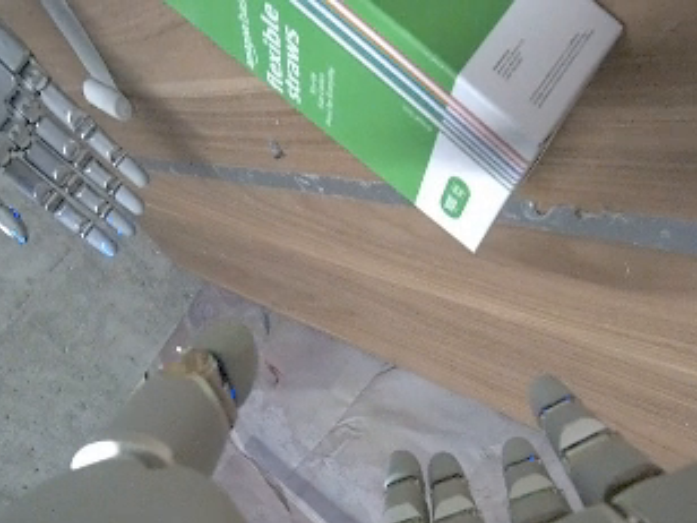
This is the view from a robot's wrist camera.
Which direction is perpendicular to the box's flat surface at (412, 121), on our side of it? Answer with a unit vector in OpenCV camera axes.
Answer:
x=-0.59, y=0.71, z=-0.39
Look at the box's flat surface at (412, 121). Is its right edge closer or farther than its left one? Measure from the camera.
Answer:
Closer
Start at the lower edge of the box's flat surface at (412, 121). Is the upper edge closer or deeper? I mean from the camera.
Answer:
Closer
